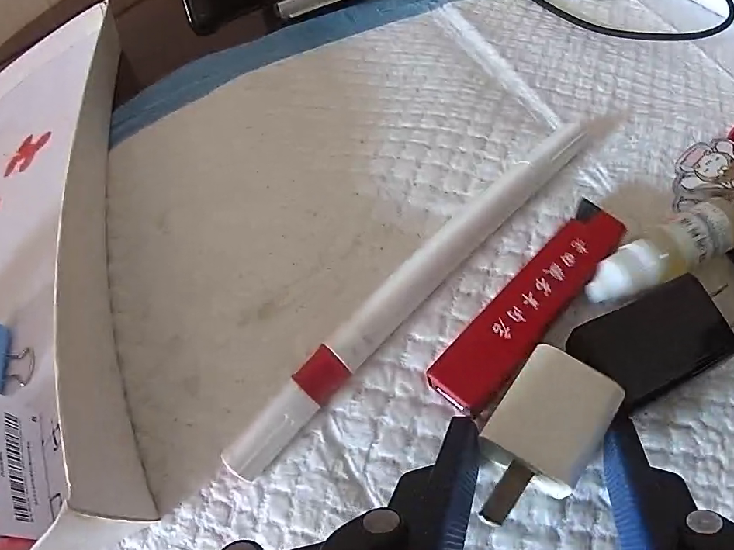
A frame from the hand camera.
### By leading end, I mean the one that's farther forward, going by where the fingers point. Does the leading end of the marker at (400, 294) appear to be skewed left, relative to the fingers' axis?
no

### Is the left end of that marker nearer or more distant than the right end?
nearer

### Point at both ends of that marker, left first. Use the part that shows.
(235, 475) and (583, 127)

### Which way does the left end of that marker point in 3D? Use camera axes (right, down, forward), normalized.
x=-0.71, y=0.66, z=-0.27

